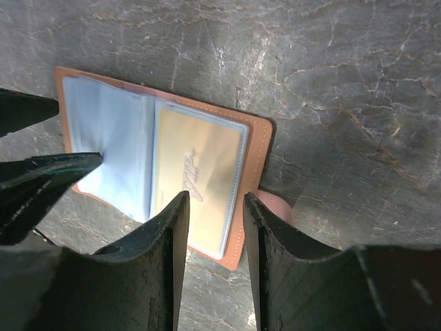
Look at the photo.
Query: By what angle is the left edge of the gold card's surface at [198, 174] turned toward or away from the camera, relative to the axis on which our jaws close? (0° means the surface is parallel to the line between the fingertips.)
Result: 27° away
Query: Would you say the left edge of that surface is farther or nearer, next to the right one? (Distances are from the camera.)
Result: Farther
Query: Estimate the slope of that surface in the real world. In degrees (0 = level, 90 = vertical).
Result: 1°
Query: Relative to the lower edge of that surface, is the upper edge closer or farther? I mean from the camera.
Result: Closer
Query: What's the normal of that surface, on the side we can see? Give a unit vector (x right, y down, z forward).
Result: x=-0.44, y=0.32, z=-0.84
